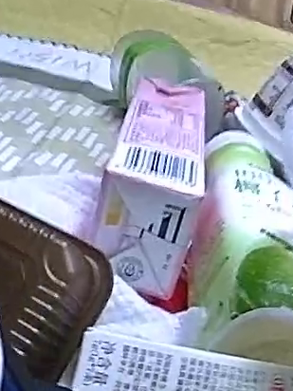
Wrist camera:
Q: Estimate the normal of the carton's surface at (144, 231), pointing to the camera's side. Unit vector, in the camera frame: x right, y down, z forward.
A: [-0.08, 0.42, -0.91]
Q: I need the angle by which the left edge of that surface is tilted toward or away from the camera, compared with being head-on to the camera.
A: 6 deg away
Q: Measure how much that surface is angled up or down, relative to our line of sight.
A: 28 deg down
